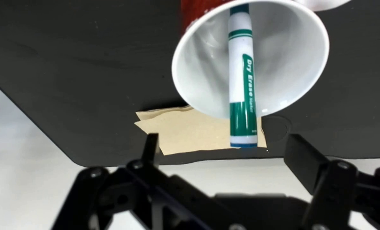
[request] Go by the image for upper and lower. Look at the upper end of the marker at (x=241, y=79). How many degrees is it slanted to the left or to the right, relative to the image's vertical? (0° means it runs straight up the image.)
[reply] 2 degrees to the left
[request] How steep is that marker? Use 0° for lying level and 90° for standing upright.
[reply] 49 degrees
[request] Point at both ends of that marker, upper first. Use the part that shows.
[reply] (x=239, y=5) and (x=243, y=147)
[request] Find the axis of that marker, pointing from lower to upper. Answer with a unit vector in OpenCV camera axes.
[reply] [-0.03, -1.00, 0.01]
